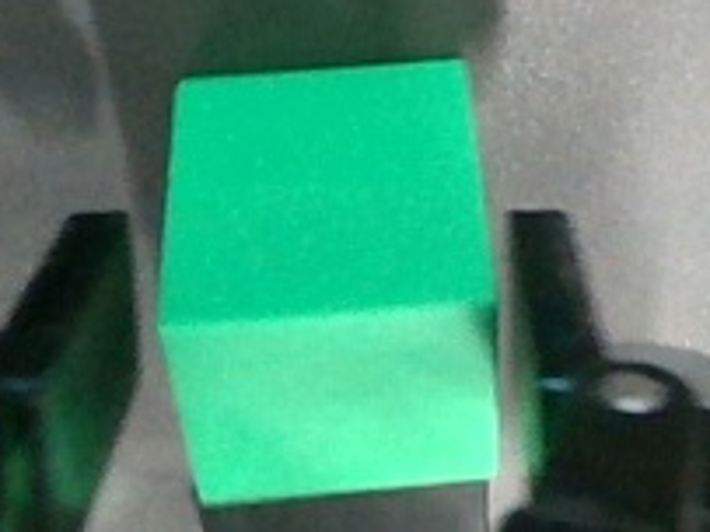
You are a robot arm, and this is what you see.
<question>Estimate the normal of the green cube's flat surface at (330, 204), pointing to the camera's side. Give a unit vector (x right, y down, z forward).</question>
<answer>x=-0.03, y=-0.64, z=-0.77</answer>
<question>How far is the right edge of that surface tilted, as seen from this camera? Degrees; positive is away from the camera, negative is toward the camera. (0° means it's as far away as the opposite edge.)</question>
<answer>-3</answer>
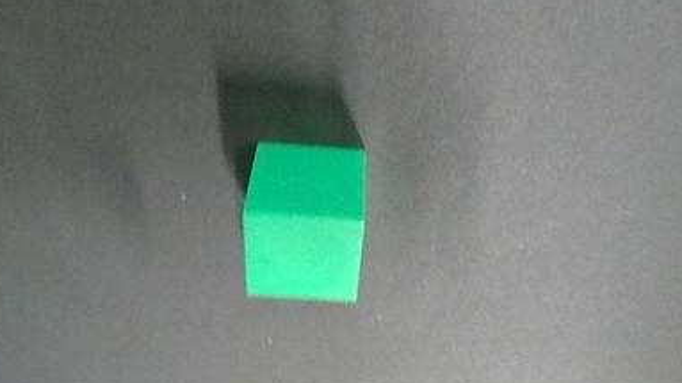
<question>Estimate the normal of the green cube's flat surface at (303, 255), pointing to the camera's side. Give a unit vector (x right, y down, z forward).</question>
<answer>x=-0.07, y=0.61, z=-0.79</answer>
